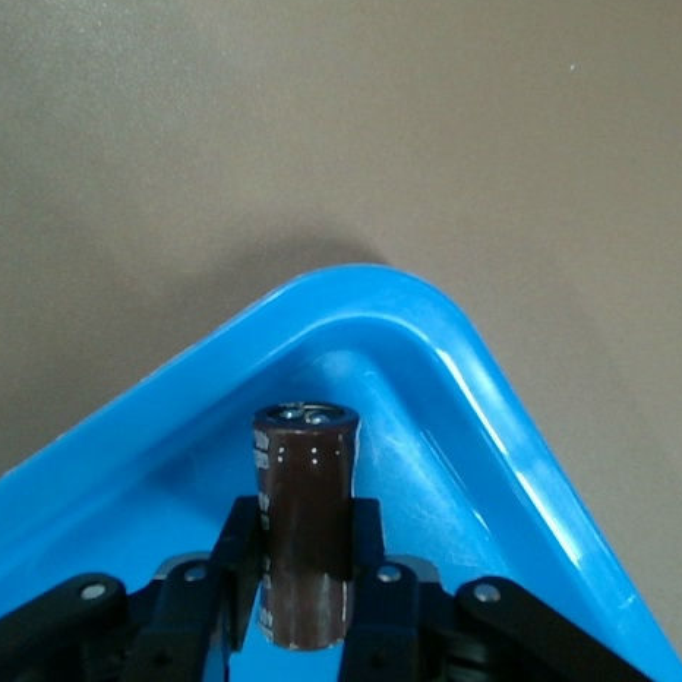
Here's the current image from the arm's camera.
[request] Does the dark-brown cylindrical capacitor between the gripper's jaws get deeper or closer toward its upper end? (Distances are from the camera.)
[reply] closer
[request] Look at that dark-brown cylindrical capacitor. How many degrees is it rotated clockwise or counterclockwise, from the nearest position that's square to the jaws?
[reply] 2 degrees clockwise
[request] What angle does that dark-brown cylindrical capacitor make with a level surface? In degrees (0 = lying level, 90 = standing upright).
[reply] 3 degrees
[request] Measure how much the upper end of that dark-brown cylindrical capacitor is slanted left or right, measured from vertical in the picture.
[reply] 0 degrees
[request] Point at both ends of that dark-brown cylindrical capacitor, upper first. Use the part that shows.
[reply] (309, 403) and (308, 649)
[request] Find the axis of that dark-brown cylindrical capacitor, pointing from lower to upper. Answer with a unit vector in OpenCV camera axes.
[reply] x=0.01, y=-0.99, z=-0.16
